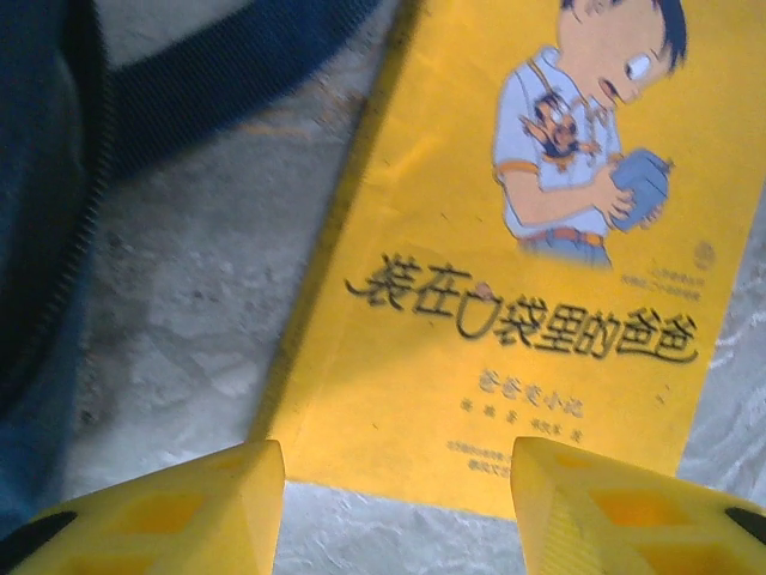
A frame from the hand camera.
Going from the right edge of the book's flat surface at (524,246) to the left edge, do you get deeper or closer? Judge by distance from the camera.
closer
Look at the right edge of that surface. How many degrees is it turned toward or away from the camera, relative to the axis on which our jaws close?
21° away from the camera
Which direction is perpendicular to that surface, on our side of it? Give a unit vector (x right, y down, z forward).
x=0.33, y=0.09, z=-0.94
